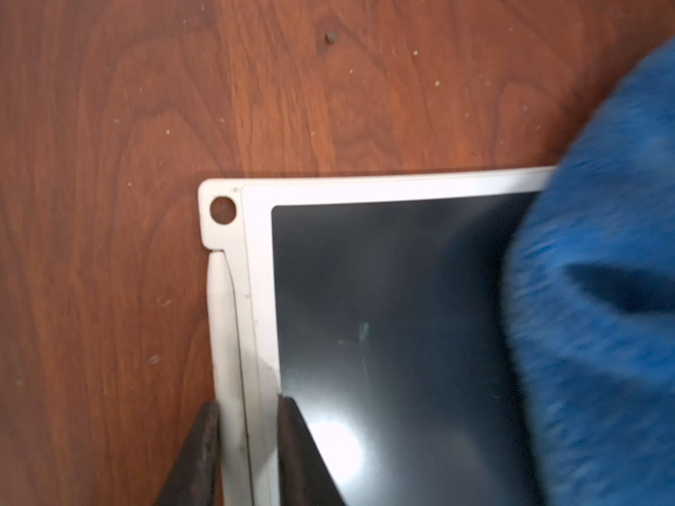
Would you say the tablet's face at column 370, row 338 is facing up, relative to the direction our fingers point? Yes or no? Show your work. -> Normal (right, down, forward): x=0.43, y=-0.07, z=-0.90
Fingers: x=-0.23, y=-0.51, z=0.83
Result: Yes
